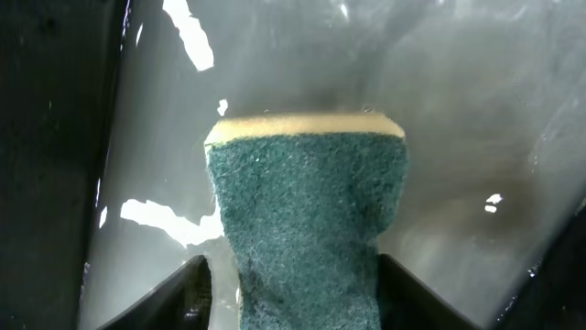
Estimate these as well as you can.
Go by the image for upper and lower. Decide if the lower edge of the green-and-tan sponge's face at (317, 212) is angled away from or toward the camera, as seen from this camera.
away
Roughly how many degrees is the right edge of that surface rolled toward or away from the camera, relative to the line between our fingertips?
0 degrees
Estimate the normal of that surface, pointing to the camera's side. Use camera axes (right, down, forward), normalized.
(-0.01, 0.31, -0.95)
